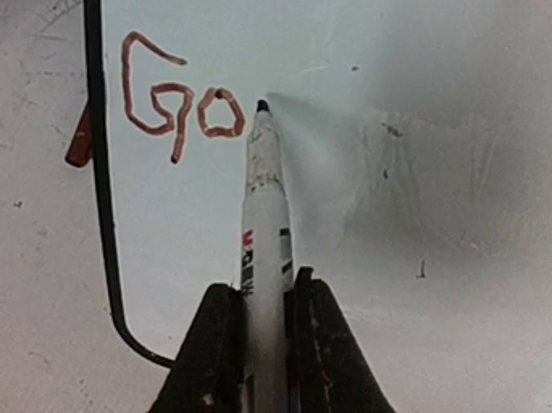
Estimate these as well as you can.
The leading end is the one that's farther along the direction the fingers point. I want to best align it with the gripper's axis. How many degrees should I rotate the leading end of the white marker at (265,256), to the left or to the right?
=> 0°
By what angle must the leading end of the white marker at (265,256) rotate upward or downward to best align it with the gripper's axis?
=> turn it up by 3°
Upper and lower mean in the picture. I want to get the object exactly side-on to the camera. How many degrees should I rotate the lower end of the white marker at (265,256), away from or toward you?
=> turn it away from me by 48°
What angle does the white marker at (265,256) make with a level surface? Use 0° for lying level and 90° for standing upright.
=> 25°
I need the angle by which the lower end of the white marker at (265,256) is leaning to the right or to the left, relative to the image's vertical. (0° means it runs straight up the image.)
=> 0°
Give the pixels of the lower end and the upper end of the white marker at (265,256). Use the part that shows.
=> (264,412) and (265,100)
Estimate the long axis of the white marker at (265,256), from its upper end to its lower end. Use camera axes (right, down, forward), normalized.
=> [0.01, 0.66, -0.75]
